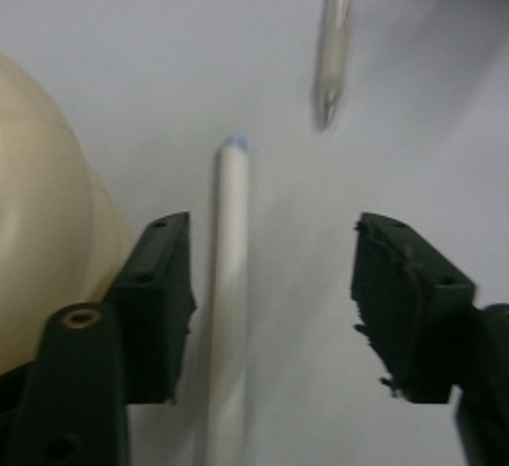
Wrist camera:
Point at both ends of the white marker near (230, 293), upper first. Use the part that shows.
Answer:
(236, 136) and (224, 465)
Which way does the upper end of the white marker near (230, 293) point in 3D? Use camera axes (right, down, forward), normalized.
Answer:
x=0.02, y=-0.96, z=0.27
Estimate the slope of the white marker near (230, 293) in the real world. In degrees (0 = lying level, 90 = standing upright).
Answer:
3°
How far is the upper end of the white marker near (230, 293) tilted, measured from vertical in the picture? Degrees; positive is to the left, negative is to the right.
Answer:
-2
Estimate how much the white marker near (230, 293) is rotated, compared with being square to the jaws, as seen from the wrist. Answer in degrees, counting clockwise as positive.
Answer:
2
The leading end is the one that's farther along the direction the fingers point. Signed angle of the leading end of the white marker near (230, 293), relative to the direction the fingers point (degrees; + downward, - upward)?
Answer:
-57
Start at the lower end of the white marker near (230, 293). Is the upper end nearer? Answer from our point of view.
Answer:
no
